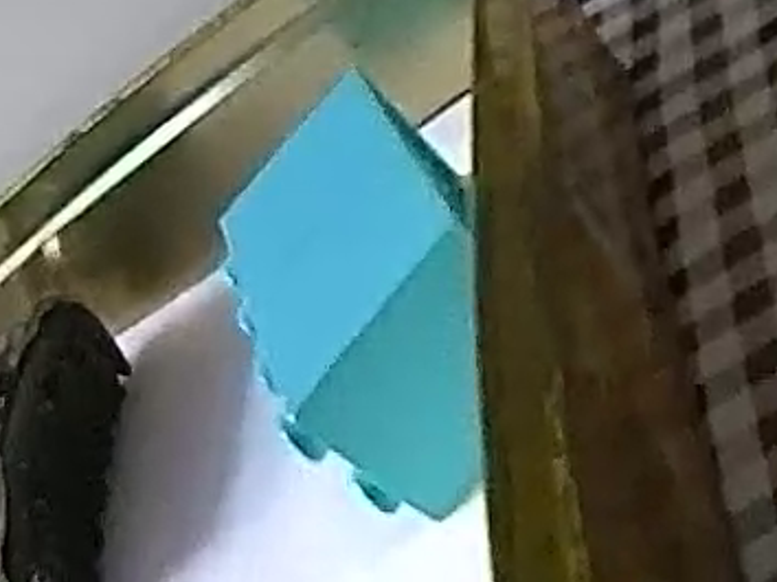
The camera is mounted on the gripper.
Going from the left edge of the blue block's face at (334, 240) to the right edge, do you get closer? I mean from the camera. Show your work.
Normal (right, down, forward): (-0.68, -0.54, -0.51)
Result: yes
